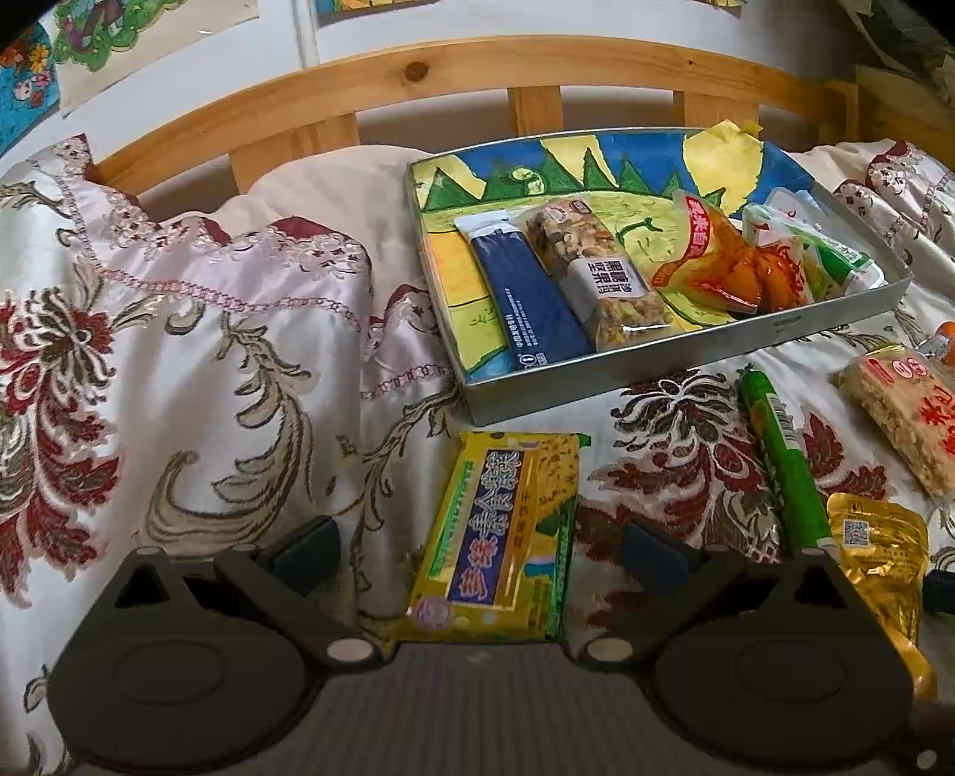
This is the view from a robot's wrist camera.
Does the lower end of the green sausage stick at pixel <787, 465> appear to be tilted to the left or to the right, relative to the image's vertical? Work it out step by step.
Ends: lower <816, 567>; upper <747, 366>
Result: Right
